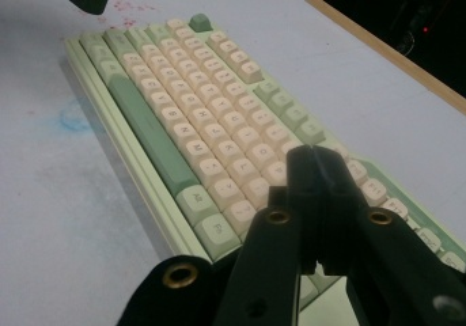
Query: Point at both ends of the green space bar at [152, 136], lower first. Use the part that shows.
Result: [187, 191] and [114, 76]
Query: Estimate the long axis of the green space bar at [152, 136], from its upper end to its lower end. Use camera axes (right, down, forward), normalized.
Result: (0.52, 0.68, -0.52)
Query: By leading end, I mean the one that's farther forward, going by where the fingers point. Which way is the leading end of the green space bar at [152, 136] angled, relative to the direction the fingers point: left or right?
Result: left
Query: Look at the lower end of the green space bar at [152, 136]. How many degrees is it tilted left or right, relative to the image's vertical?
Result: 32 deg right
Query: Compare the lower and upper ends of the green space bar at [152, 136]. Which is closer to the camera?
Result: the lower end
